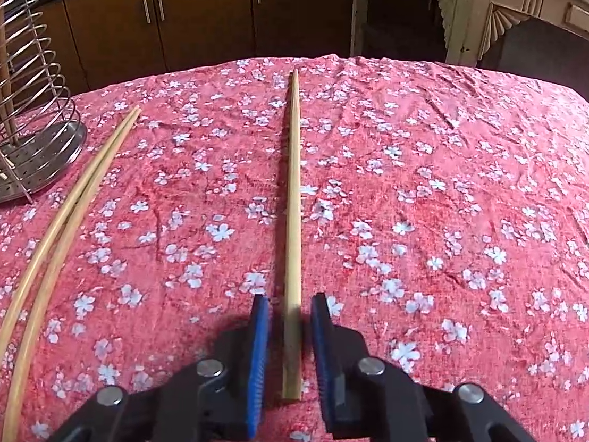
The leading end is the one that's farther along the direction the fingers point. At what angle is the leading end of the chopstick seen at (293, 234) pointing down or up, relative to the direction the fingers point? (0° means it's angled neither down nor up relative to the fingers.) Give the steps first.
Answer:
Ends: upper (294, 69); lower (291, 400)
Axis, lower to upper (right, down, forward): (0.01, -0.74, 0.67)
Fingers: (-0.02, -0.24, 0.97)
Result: Up by 34°
